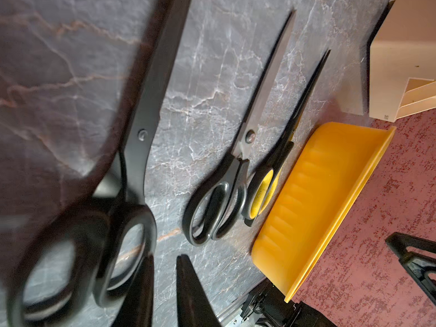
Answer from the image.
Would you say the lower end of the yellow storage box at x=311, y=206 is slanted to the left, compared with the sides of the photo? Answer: Yes
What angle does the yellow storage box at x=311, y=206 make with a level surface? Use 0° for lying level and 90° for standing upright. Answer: 0 degrees
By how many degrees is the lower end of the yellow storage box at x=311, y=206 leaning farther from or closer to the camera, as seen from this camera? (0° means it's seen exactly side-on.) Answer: Farther from the camera by 7 degrees
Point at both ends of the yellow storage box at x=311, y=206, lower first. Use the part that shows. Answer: x=266, y=285 and x=361, y=118
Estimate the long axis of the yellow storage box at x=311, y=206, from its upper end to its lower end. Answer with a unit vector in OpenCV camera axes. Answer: x=-0.41, y=0.90, z=0.12
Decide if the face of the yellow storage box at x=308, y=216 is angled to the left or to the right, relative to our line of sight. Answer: To the left
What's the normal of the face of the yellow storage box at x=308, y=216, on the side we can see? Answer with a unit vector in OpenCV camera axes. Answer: x=-0.66, y=-0.19, z=-0.73
